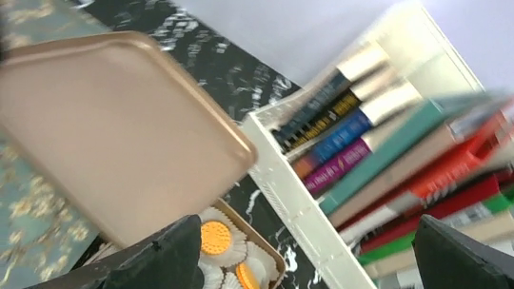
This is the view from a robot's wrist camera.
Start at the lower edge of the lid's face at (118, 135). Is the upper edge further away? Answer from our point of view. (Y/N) Y
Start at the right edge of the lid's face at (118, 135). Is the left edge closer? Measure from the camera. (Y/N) Y
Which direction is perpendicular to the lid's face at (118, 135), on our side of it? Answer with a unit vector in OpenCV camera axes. (0.55, -0.58, -0.60)
